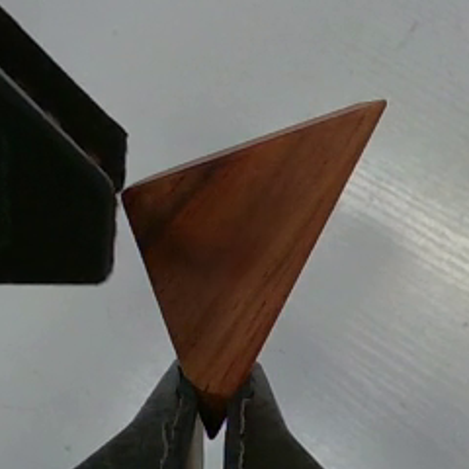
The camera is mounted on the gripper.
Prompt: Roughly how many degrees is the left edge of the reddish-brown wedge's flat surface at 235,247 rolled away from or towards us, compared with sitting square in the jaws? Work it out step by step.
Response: Normal (right, down, forward): (-0.28, 0.11, -0.95)
Line between the fingertips: (1.00, 0.00, -0.03)
Result: away by 15°

